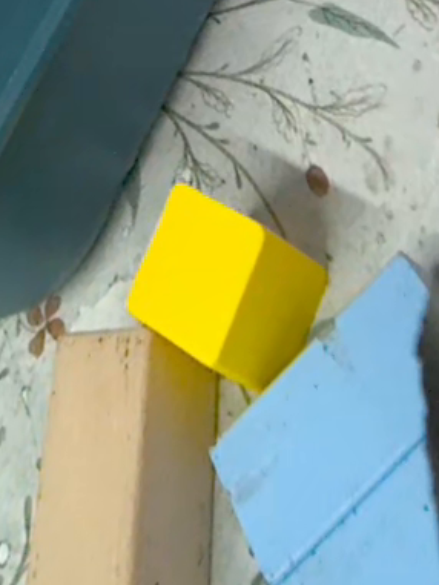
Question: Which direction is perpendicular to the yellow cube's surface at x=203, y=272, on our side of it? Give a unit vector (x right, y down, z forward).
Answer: x=-0.52, y=-0.26, z=-0.81

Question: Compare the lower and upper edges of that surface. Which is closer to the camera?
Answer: the lower edge

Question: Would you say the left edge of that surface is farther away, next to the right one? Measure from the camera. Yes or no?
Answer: yes

